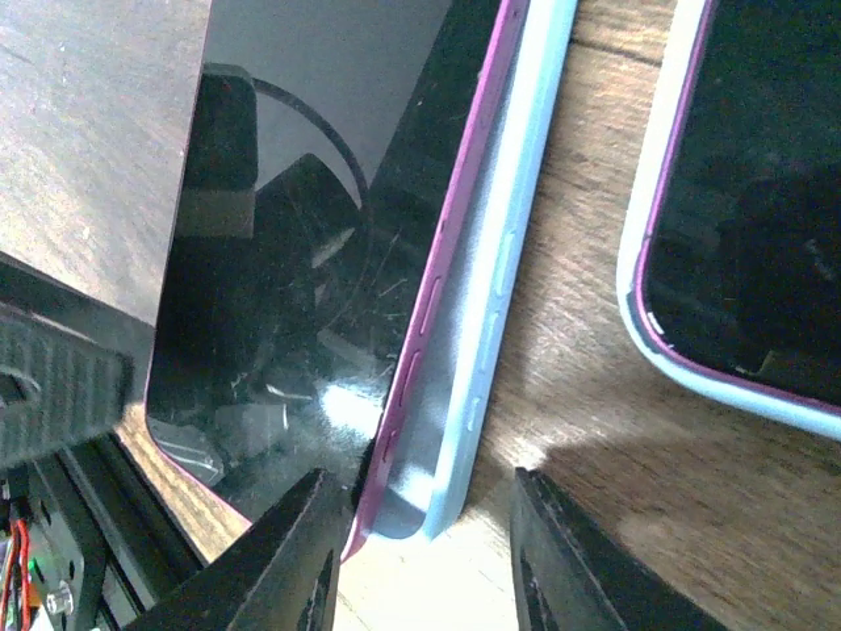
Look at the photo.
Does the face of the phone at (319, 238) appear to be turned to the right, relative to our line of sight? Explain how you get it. Normal (right, down, forward): [-0.51, 0.06, -0.86]
Result: nope
